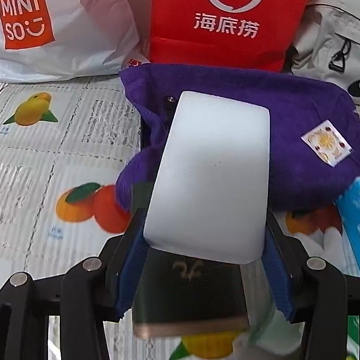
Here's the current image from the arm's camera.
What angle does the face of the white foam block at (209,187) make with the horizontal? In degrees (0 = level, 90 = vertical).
16 degrees
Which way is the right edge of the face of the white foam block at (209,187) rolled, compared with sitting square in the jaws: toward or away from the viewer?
away
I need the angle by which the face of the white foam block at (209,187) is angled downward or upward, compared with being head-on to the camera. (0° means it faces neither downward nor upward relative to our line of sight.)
15 degrees up
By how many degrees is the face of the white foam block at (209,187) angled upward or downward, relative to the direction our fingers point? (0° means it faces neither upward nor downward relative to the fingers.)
38 degrees up
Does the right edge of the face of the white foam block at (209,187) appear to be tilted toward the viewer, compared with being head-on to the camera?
no
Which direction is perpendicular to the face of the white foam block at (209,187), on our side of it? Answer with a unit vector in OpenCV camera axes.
[0.11, -0.27, -0.96]
